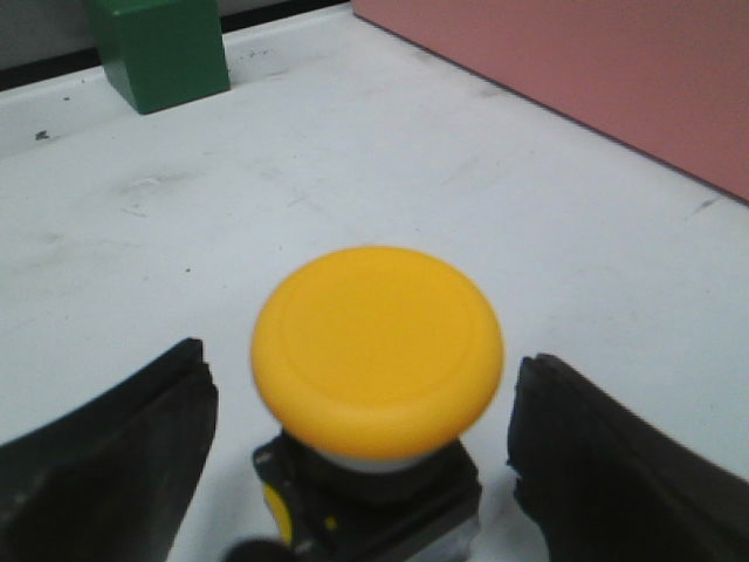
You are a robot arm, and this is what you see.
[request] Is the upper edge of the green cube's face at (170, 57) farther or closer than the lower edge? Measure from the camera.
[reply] closer
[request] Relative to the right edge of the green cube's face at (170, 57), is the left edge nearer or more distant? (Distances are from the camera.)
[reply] nearer
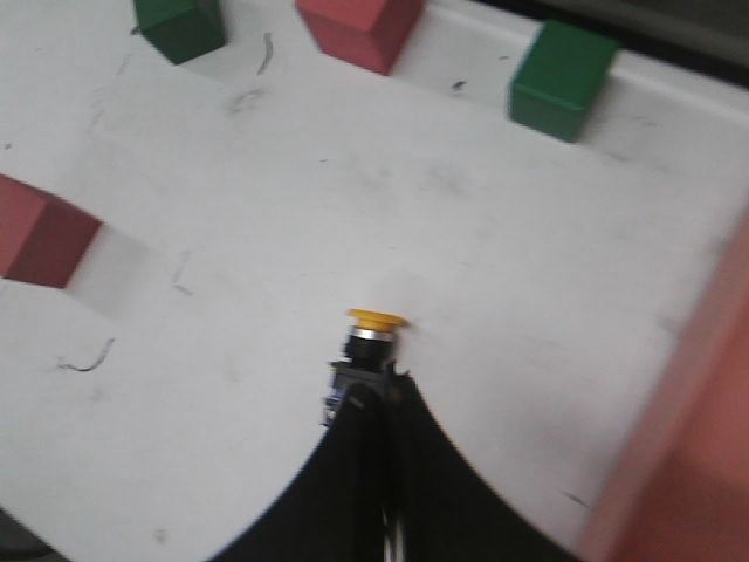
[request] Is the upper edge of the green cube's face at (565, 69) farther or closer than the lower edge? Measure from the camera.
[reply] farther
